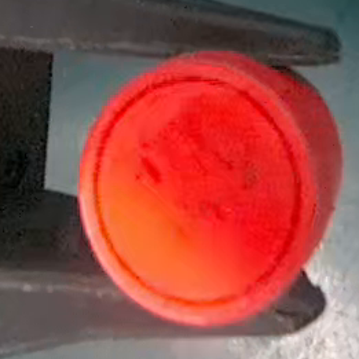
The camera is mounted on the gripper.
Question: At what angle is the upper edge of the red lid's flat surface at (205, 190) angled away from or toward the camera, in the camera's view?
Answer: Away by 2 degrees.

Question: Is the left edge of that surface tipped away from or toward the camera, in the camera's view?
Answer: Away.

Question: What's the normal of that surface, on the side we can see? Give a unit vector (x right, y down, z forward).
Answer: (-0.18, -0.05, -0.98)

